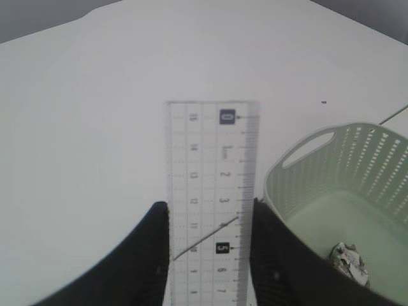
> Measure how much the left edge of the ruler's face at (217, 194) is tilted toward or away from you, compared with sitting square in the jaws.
toward me by 4 degrees
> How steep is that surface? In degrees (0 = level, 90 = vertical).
58 degrees
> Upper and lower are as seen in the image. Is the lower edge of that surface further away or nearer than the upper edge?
further away
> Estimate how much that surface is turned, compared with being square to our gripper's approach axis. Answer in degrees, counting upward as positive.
5
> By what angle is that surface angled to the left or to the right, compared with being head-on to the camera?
to the right by 7 degrees
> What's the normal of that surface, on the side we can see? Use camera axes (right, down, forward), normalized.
x=0.07, y=0.30, z=-0.95
